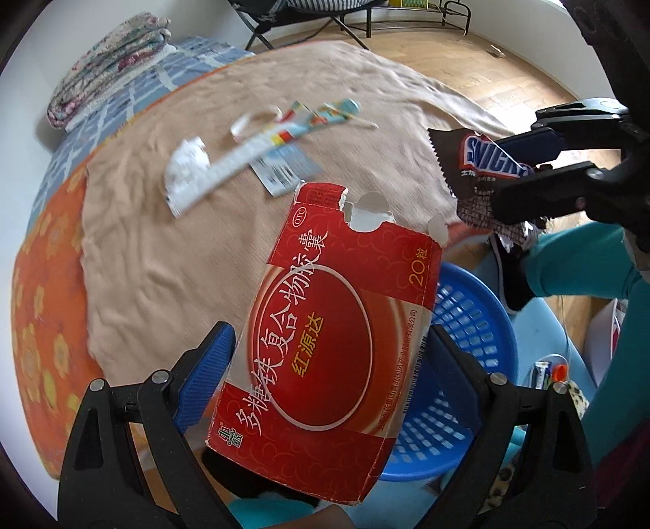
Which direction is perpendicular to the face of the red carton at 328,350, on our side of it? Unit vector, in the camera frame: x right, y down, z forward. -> x=-0.10, y=-0.38, z=-0.92
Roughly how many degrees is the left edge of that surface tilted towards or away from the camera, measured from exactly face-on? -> 5 degrees away from the camera
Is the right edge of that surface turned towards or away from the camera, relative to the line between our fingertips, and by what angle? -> 6 degrees towards the camera
